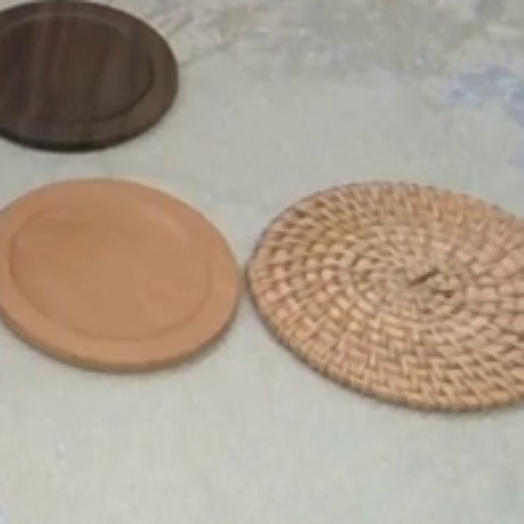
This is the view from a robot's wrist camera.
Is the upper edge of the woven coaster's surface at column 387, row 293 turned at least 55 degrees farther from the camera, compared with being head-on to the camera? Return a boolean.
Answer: False
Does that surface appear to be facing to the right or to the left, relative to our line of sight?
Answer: Right
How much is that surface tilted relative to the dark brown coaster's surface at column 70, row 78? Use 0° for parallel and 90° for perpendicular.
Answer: 1 degree
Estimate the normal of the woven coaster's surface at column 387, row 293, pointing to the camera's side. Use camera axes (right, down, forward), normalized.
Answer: x=0.27, y=-0.58, z=-0.77
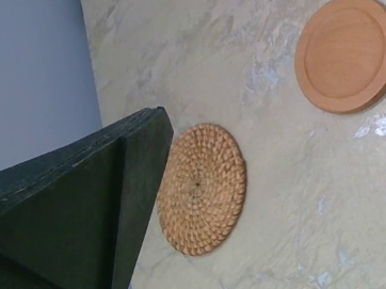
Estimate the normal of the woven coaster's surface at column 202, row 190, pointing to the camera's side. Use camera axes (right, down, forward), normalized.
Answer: x=-0.76, y=-0.12, z=-0.64
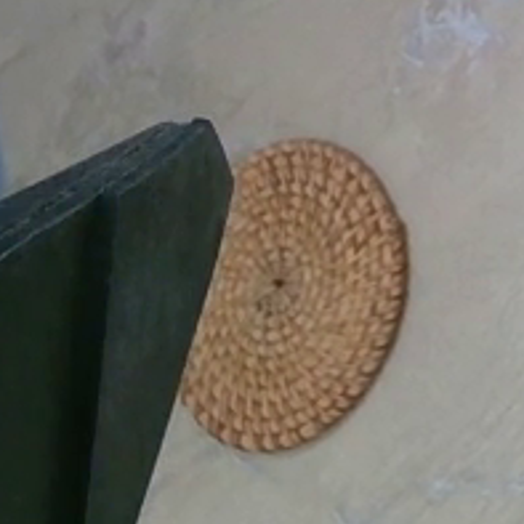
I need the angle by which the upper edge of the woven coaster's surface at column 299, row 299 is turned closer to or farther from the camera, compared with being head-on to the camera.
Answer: Farther by 8 degrees
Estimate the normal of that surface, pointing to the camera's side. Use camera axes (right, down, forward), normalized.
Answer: x=-0.67, y=-0.14, z=-0.73
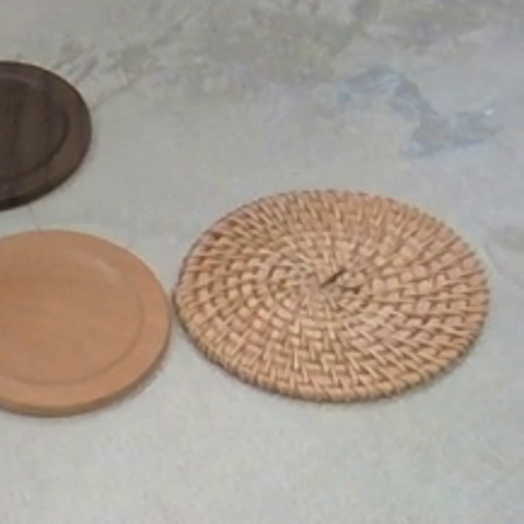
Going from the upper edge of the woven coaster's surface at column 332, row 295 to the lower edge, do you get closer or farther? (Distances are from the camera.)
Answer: Closer
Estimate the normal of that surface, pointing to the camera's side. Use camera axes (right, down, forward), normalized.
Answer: x=0.24, y=-0.63, z=-0.74
